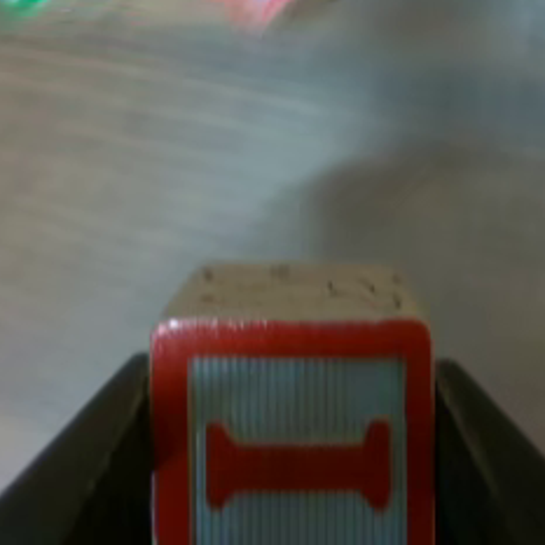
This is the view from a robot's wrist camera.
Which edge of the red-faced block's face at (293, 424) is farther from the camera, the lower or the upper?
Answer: lower
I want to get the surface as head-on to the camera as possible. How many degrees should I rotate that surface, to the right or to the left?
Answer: 0 deg
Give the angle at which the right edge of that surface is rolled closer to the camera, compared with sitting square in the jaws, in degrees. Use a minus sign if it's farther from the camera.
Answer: 0
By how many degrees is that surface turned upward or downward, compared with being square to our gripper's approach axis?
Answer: up by 24 deg
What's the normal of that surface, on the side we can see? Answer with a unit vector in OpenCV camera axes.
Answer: (-0.03, 0.20, -0.98)
